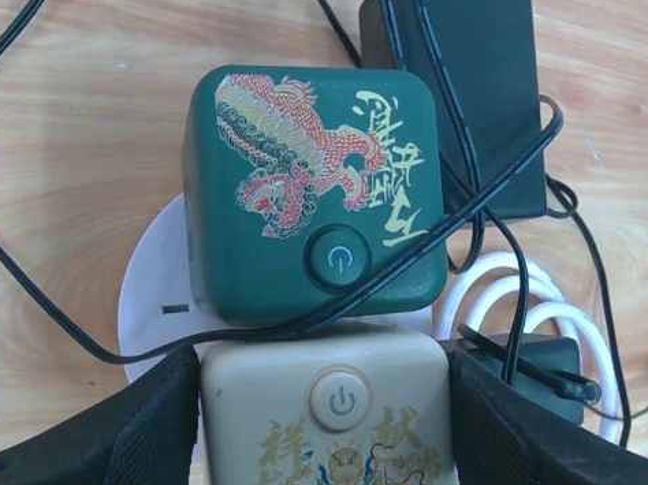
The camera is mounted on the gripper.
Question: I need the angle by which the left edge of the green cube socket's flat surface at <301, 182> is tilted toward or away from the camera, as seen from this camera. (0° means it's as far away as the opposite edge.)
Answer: 13° toward

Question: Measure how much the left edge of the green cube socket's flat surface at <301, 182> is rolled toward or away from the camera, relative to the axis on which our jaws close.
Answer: 16° toward

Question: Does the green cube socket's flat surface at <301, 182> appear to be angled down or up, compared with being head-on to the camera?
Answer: up

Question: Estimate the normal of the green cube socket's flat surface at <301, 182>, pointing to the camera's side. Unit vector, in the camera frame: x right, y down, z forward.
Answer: x=0.25, y=-0.11, z=-0.96

